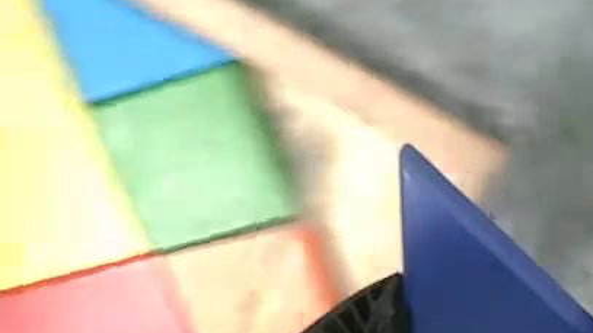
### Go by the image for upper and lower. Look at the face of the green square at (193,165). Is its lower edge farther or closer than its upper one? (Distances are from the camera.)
farther

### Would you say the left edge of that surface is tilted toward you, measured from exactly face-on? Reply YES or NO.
NO

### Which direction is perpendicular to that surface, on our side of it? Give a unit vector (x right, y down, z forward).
(-0.25, 0.22, -0.94)

